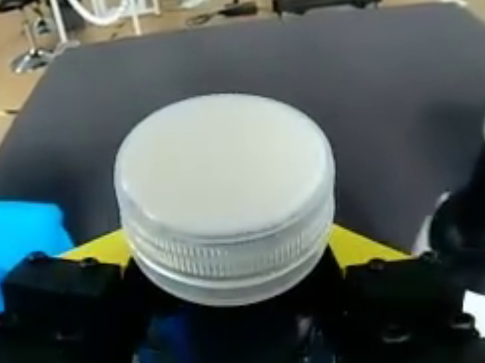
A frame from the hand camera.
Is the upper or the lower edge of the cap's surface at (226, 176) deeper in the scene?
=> upper
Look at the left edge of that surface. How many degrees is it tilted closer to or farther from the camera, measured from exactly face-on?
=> farther by 4°
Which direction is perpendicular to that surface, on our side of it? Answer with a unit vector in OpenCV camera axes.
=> x=-0.02, y=-0.61, z=-0.79
